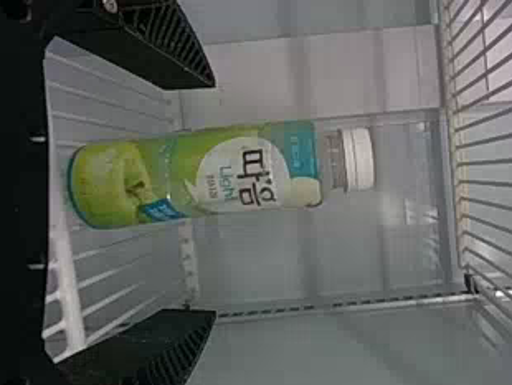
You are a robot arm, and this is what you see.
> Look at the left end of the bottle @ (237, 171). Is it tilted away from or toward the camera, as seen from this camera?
Away from the camera.
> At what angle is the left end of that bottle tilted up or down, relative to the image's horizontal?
7° down.
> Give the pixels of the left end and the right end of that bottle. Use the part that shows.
(68, 190) and (373, 155)
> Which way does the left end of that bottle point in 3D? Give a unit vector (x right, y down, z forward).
[-0.97, 0.12, 0.20]
